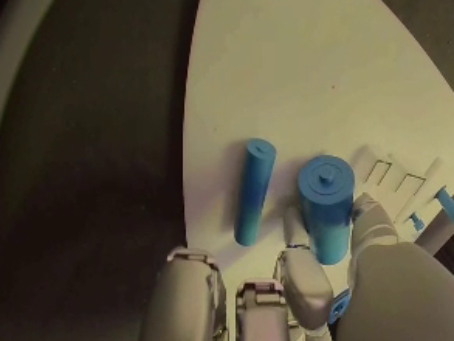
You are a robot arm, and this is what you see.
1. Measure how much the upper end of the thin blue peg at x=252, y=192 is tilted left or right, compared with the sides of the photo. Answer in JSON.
{"direction": "right", "degrees": 11}
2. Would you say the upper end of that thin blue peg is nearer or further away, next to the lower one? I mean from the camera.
nearer
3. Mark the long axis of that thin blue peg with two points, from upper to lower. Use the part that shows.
x=264, y=140 and x=243, y=245
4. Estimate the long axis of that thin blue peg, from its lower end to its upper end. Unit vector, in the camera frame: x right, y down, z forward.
[0.12, -0.82, -0.57]
